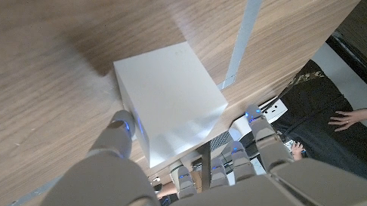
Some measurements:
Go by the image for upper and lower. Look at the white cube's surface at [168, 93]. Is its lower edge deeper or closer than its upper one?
closer
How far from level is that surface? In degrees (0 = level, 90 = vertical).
89°
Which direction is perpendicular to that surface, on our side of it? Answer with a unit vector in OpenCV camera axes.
x=0.14, y=-0.59, z=-0.80
